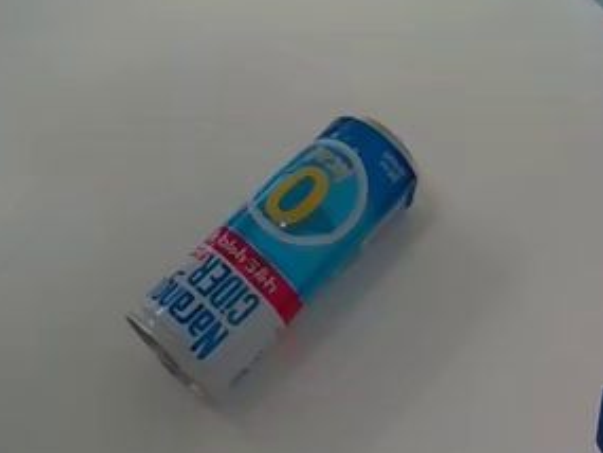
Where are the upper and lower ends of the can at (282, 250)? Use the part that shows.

(391, 133) and (171, 370)

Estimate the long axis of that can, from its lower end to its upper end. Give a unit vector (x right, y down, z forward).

(0.65, -0.70, 0.31)

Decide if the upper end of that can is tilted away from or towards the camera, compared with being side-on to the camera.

Away

